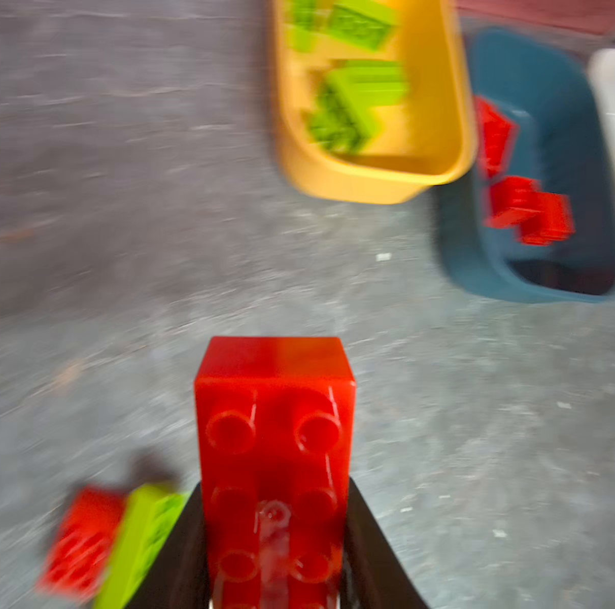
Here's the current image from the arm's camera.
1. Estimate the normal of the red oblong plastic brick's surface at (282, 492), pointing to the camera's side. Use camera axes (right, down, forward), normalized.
x=0.12, y=0.26, z=-0.96
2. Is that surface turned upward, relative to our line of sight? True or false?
False.
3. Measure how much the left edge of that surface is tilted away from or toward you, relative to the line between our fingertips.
0 deg.
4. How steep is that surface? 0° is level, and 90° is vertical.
30 deg.
